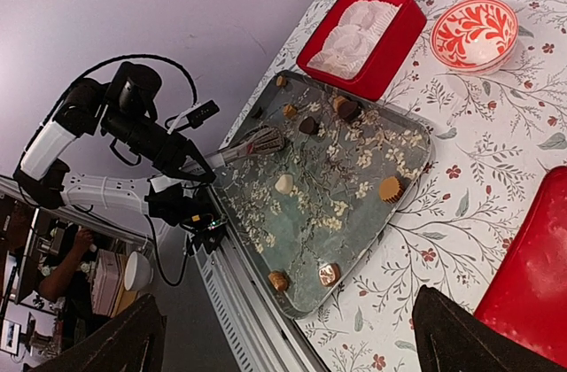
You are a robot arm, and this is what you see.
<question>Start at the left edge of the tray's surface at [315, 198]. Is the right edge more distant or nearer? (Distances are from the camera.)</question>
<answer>Nearer.</answer>
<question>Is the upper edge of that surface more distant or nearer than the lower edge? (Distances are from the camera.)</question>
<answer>More distant.</answer>
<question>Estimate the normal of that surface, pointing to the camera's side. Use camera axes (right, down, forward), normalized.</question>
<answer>[-0.71, -0.34, -0.61]</answer>
